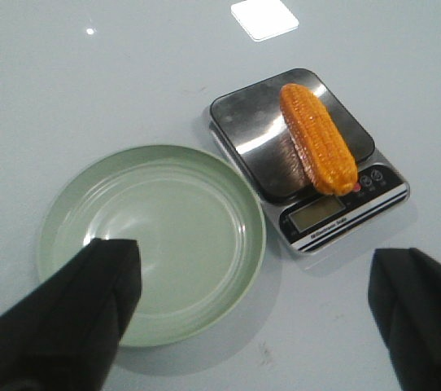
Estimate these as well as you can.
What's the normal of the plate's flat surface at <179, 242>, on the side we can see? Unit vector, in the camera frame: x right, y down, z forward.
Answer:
[0.01, -0.50, -0.87]
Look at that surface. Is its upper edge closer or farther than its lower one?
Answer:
farther
